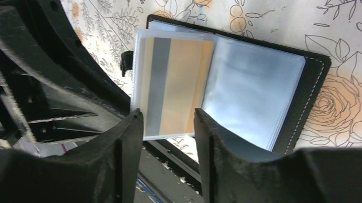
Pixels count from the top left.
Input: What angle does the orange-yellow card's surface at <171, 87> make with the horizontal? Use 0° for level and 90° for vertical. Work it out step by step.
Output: Normal (right, down, forward): [0.38, 0.46, -0.81]
Up: [-0.62, 0.27, -0.73]
Result: 61°.
